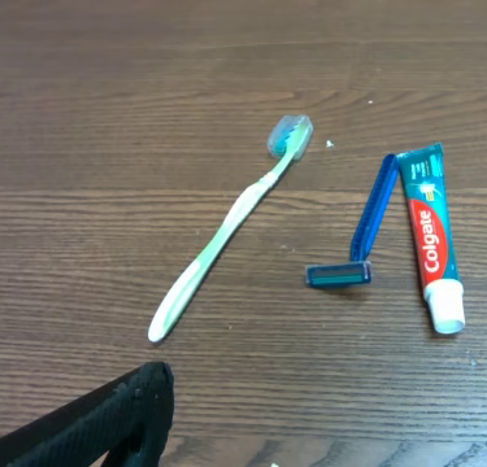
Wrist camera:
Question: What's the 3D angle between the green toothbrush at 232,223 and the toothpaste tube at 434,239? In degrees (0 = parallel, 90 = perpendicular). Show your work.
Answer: Ends: upper 309,117; lower 148,339
Axis, lower to upper (right, down, forward): x=0.50, y=-0.76, z=0.42
Other ends: upper 417,147; lower 450,333
Other axis, lower to upper: x=0.14, y=-0.77, z=0.62
Result: 24 degrees

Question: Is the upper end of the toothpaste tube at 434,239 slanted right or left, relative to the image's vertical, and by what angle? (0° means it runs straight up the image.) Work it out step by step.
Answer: Ends: upper 417,147; lower 450,333
Result: Left by 10 degrees

